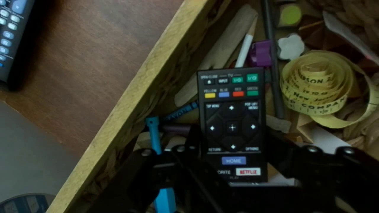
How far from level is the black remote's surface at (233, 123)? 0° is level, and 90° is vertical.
8°
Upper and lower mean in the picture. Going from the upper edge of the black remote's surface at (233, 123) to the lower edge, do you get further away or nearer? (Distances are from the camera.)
further away
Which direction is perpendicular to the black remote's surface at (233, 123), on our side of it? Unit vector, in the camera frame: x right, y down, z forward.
(-0.10, 0.09, -0.99)
